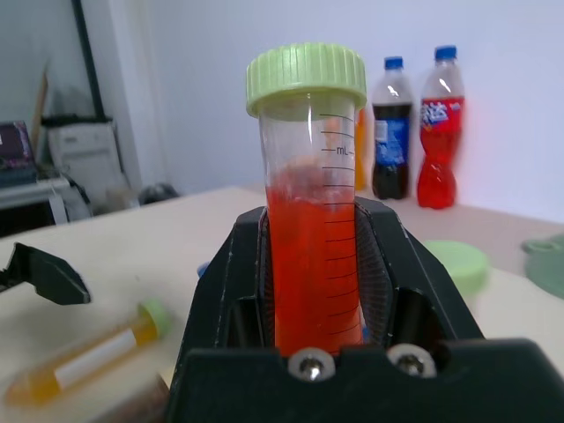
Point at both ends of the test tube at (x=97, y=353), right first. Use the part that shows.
(x=167, y=313) and (x=7, y=406)
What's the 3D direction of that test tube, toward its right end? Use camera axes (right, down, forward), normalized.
[0.68, -0.32, 0.66]
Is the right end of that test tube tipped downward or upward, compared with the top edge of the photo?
up
